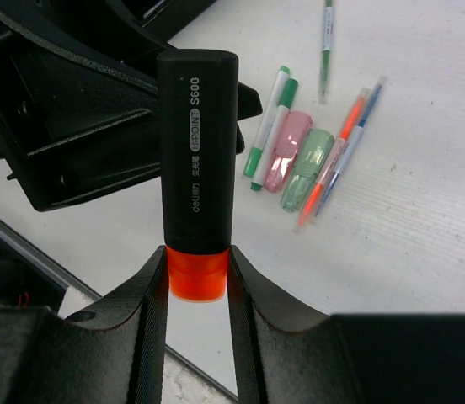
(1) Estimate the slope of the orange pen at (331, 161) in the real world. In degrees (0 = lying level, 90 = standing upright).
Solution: 0°
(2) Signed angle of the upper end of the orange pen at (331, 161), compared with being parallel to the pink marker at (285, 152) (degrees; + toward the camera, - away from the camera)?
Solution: -2
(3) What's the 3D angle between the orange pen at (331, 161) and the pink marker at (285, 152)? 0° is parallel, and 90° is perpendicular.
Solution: 4°
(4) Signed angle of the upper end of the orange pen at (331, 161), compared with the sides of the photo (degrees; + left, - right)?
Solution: -26
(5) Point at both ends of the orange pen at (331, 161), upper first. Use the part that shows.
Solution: (367, 88) and (300, 226)
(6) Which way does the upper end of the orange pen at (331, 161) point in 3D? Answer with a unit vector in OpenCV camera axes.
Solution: (0.42, -0.91, -0.03)
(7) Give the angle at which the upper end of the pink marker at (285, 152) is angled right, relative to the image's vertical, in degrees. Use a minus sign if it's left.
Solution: 21
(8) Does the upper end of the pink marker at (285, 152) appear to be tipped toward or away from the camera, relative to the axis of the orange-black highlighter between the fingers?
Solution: Away
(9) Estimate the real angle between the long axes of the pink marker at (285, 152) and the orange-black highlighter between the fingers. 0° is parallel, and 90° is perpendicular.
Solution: 29°
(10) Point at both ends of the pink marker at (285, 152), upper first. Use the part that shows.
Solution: (301, 112) and (270, 191)
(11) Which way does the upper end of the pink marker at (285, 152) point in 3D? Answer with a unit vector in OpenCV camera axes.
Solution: (0.36, -0.93, -0.04)
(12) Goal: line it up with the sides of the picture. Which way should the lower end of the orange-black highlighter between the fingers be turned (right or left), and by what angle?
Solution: 0°
